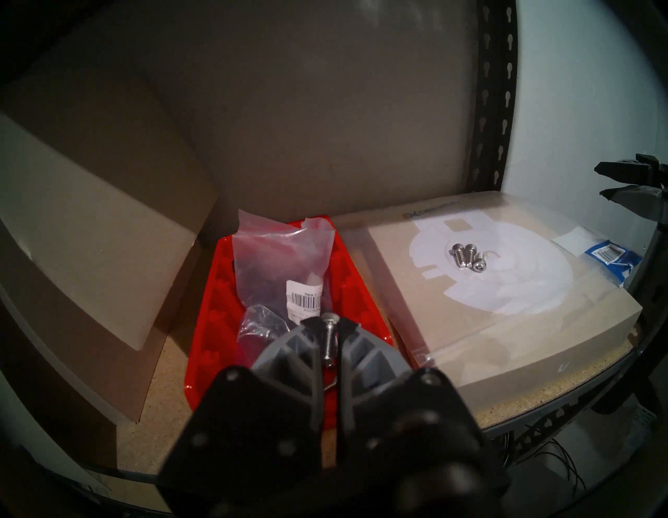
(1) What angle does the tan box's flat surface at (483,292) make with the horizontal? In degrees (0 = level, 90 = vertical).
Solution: 0 deg
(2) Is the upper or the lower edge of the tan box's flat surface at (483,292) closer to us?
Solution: Lower
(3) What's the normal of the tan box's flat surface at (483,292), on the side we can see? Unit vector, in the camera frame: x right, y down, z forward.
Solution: x=-0.12, y=-0.81, z=-0.58
